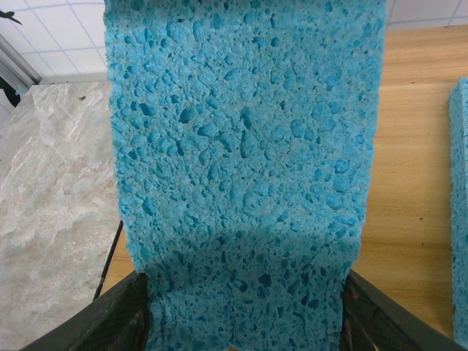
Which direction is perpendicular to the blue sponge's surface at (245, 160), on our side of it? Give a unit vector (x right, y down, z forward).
x=-0.06, y=0.18, z=-0.98
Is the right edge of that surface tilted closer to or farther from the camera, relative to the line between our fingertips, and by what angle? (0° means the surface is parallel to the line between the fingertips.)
Closer by 2°.
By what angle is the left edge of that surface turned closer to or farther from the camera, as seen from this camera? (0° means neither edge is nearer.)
Farther by 1°.
